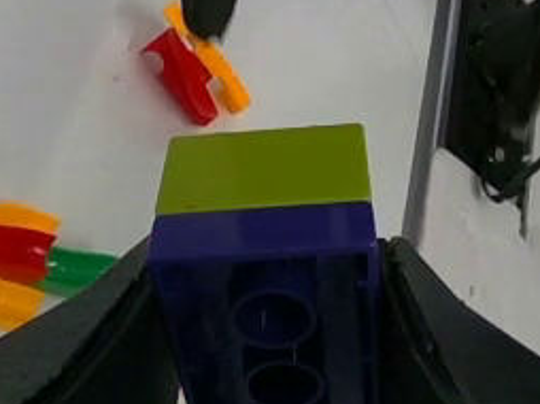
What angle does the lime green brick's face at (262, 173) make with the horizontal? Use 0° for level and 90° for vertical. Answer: 51 deg.
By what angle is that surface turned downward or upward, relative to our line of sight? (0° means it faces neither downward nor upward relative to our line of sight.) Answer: Up by 51 deg.
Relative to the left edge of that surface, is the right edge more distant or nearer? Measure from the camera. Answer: Nearer.
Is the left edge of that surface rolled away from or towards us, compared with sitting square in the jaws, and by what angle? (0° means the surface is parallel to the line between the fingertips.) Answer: Away by 4 deg.
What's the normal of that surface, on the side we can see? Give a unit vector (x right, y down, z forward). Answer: (-0.10, -0.76, -0.65)
